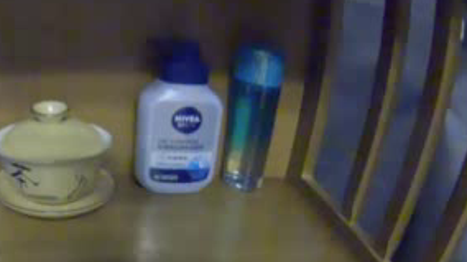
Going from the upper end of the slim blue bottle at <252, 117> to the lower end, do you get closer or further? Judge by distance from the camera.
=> further
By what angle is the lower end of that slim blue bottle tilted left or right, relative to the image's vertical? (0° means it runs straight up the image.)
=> 8° left
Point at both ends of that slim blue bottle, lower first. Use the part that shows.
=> <240, 190> and <260, 44>
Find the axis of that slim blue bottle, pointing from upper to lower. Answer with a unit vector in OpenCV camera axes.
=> [-0.14, 0.90, 0.40]
